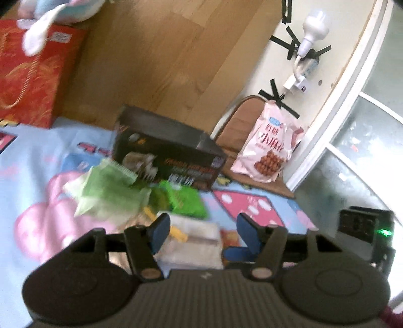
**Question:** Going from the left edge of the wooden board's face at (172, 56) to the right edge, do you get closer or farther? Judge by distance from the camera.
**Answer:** Farther.

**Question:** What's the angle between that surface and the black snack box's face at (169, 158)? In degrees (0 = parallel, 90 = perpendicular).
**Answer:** 7°.

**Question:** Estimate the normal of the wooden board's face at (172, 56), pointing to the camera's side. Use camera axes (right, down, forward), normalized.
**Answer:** [0.29, 0.60, -0.75]

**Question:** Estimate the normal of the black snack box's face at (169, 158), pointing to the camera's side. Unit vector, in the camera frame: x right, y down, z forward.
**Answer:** [0.38, 0.53, -0.76]

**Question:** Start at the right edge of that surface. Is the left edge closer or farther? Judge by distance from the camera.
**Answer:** Closer.

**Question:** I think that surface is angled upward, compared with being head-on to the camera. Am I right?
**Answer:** No.

